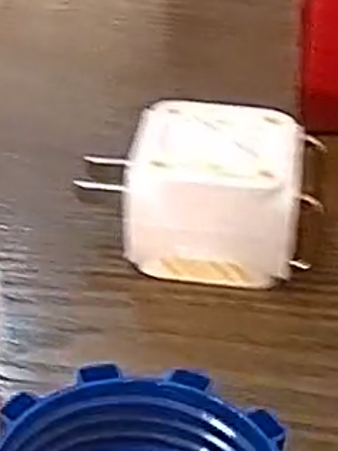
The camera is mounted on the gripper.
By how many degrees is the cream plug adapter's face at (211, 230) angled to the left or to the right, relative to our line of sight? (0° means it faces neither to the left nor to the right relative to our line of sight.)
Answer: Left by 7°
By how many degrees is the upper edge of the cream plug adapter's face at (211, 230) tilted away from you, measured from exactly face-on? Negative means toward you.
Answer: -33
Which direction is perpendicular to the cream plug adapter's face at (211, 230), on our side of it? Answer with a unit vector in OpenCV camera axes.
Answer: [-0.13, 0.54, -0.83]
